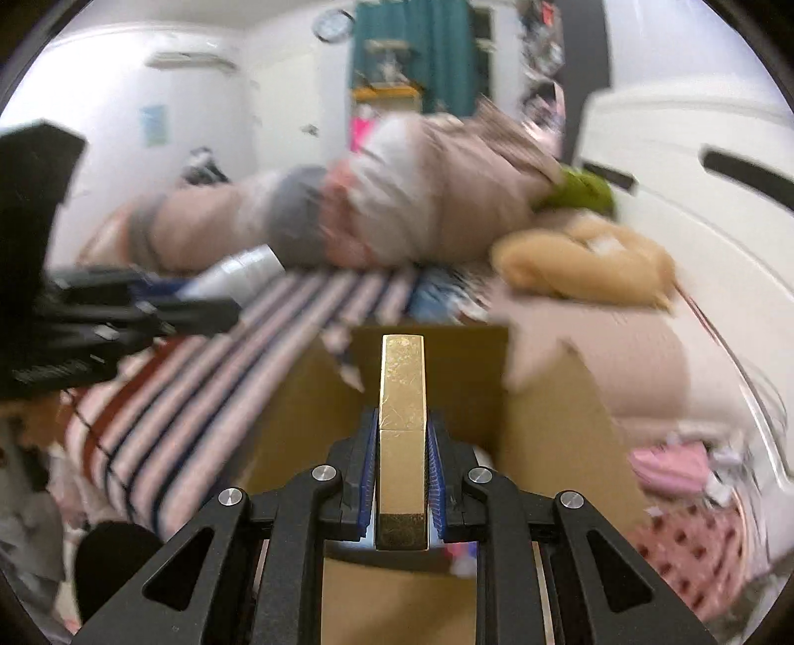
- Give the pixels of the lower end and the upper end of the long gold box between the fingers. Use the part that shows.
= (401, 550) and (404, 335)
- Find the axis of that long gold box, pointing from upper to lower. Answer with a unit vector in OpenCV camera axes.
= x=-0.02, y=0.81, z=-0.58
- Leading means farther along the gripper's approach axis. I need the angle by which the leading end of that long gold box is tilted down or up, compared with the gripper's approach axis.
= 43 degrees up
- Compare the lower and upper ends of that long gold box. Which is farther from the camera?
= The upper end
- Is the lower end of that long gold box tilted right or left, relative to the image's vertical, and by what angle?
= 1 degree left
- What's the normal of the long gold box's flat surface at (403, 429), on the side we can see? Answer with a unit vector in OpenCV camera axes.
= x=-0.01, y=-0.58, z=-0.82
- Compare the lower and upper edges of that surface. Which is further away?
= The upper edge
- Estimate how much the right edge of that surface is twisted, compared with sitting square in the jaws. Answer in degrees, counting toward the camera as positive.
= 1
